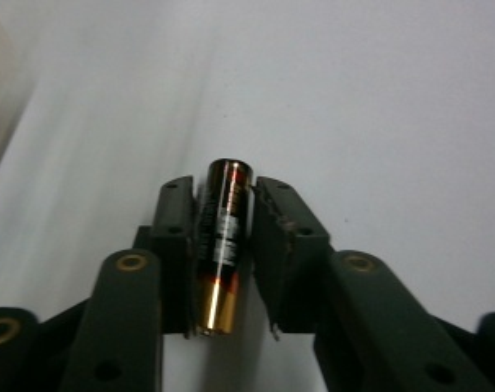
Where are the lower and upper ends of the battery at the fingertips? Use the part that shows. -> <213, 335> and <228, 159>
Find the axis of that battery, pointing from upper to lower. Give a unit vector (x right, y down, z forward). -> x=-0.06, y=0.95, z=-0.32
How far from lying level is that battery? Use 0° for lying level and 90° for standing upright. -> 4°
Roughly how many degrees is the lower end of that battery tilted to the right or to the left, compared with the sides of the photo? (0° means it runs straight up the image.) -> 5° left
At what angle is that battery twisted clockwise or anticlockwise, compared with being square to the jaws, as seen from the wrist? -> 8° clockwise
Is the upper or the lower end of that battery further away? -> upper
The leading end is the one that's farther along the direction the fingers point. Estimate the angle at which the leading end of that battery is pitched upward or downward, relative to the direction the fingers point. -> 55° up
